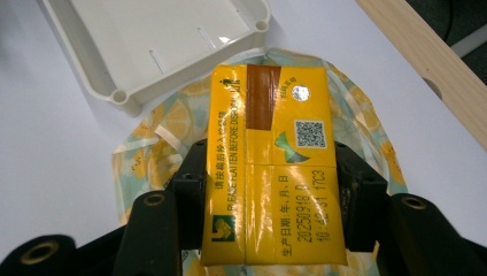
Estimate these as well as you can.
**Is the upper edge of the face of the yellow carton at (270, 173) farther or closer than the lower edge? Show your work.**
Normal (right, down, forward): x=0.01, y=-0.28, z=-0.96
Result: farther

